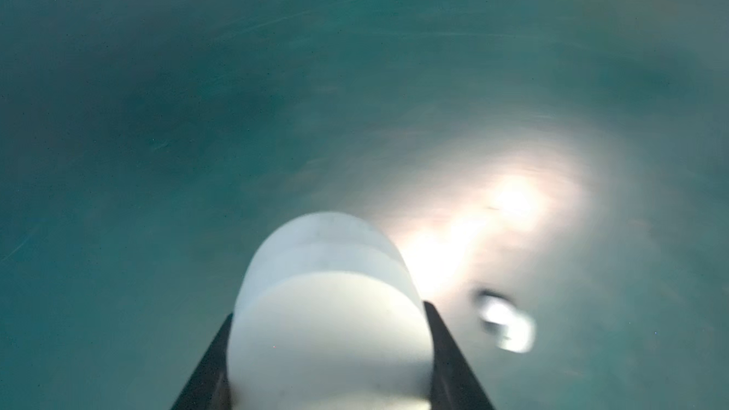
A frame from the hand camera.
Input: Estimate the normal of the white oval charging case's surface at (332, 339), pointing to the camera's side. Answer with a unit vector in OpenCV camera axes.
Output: x=0.18, y=0.32, z=-0.93
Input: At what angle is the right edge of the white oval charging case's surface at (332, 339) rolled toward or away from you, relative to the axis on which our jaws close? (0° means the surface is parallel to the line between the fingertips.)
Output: 4° away from me
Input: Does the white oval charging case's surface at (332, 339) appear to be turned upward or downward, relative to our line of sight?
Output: downward
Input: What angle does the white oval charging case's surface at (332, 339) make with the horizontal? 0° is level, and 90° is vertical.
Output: 2°
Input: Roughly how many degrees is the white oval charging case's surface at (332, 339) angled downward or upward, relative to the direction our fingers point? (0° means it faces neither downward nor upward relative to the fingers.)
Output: 21° upward
